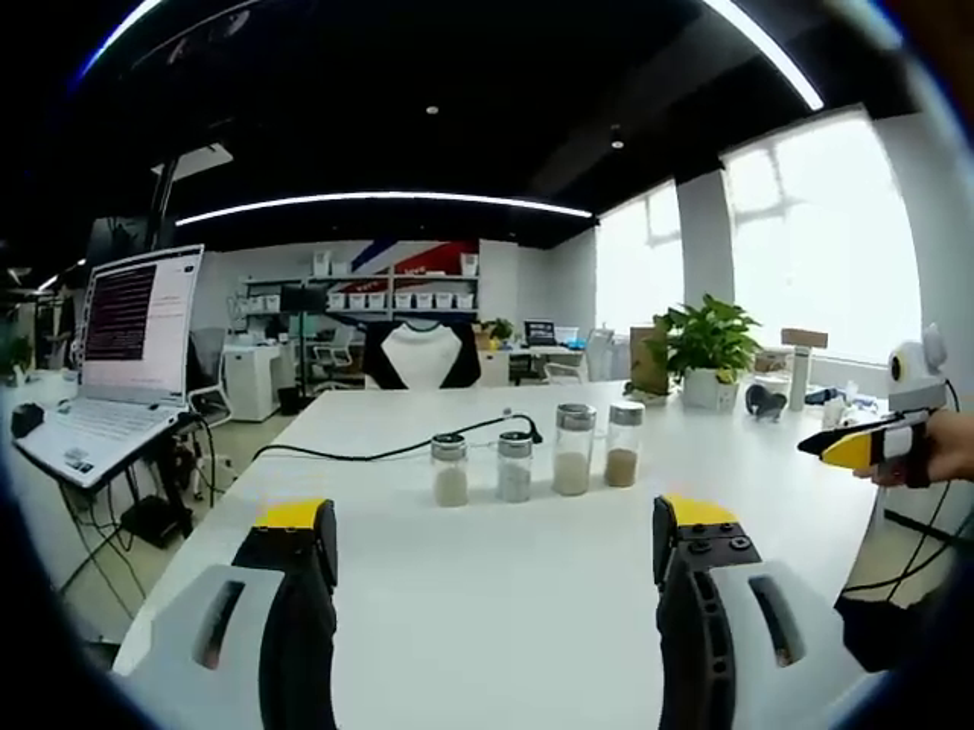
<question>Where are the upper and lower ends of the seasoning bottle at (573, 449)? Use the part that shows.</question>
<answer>(574, 403) and (570, 495)</answer>
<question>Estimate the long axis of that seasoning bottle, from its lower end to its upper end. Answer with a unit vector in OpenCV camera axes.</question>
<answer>[-0.04, -0.99, -0.13]</answer>
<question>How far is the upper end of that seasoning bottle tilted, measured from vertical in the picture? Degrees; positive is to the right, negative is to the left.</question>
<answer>2</answer>
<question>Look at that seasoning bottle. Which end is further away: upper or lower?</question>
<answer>the lower end</answer>
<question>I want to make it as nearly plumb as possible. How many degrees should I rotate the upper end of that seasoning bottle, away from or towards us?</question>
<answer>turn it away from us by 2°</answer>
